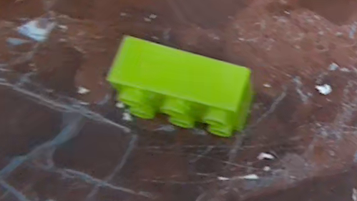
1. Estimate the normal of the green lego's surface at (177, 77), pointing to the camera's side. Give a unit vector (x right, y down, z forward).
[-0.17, -0.31, -0.93]
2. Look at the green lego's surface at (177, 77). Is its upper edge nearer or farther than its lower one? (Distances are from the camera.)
Farther.
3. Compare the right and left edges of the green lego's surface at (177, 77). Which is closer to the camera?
Right.
